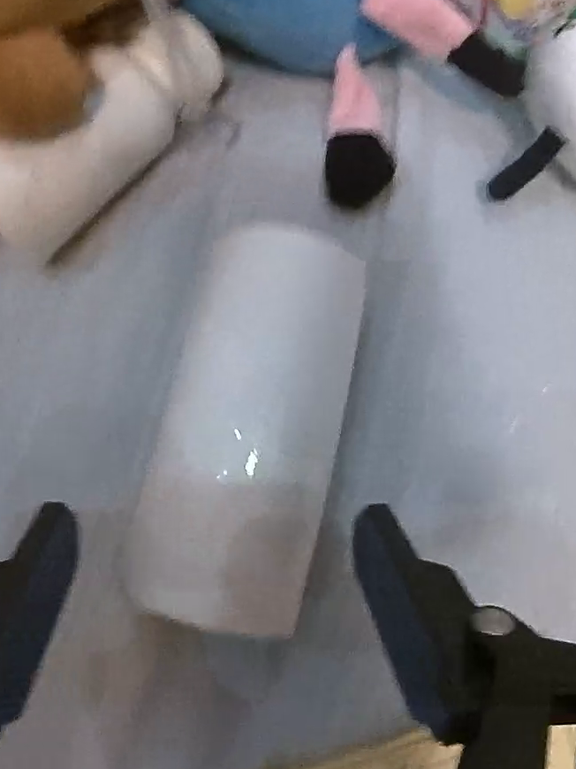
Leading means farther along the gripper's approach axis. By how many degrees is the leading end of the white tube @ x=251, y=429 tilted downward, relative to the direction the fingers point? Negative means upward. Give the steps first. Ends: upper x=300, y=229; lower x=197, y=627
Axis, lower to upper (right, down, forward): [0.22, -0.94, 0.26]
Fingers: [-0.13, -0.28, 0.95]
Result: -60
